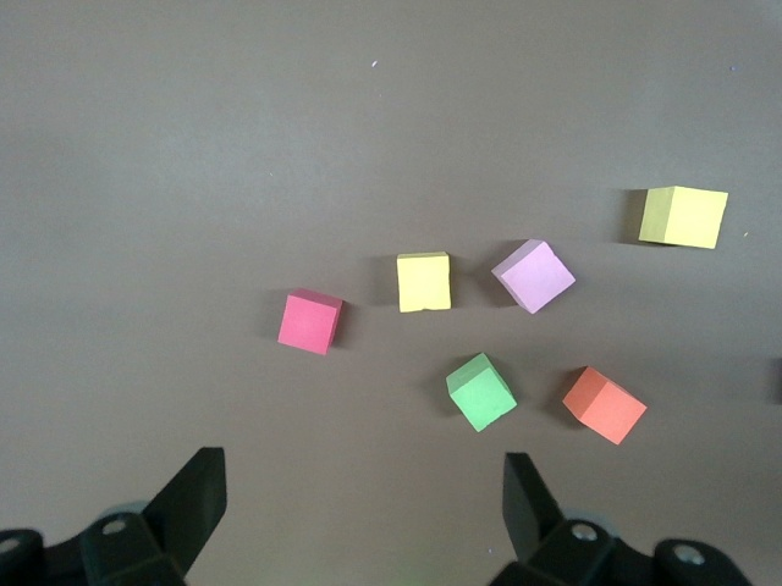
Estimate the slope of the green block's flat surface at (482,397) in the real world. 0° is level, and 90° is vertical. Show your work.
Normal (right, down, forward): x=-0.01, y=0.16, z=-0.99
Up: x=-0.02, y=0.16, z=-0.99
Result: 1 degree

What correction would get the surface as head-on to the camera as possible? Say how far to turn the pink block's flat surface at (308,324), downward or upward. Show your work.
Normal (right, down, forward): x=-0.02, y=0.16, z=-0.99
Result: turn it 13 degrees upward

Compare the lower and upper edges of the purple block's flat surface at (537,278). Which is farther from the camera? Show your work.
Normal (right, down, forward): x=-0.03, y=0.16, z=-0.99
Result: the lower edge

